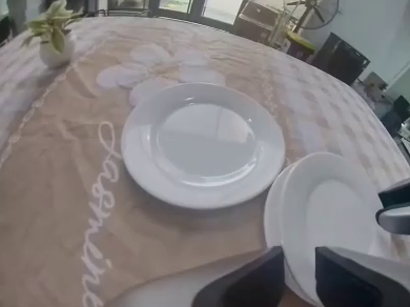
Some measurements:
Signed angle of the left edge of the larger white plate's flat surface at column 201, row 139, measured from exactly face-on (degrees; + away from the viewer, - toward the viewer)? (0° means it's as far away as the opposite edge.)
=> -1
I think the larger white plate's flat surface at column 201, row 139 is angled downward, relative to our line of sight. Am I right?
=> No.
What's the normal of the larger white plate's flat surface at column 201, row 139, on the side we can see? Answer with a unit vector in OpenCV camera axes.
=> [0.02, -0.60, -0.80]
